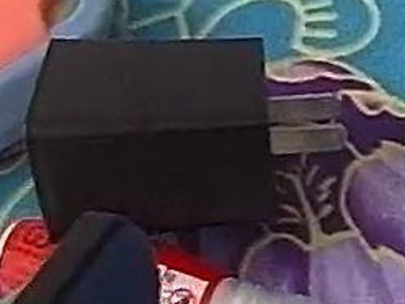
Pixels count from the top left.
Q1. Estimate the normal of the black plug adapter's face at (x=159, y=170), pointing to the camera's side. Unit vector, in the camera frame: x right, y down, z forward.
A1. x=0.06, y=0.46, z=-0.89

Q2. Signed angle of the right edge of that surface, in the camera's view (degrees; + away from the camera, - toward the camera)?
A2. 1

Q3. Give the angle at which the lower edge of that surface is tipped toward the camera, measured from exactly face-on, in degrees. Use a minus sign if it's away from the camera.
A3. -29

